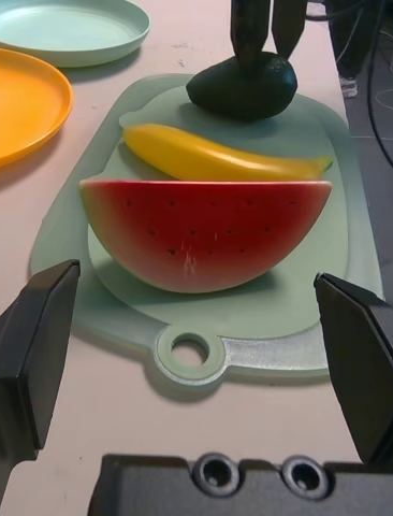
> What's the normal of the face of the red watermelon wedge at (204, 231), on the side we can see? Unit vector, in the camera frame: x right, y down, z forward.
(0.25, 0.42, -0.87)
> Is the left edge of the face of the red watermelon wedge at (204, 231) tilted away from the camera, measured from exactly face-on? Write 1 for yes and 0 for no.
0
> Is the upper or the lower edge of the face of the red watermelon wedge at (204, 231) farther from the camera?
Lower
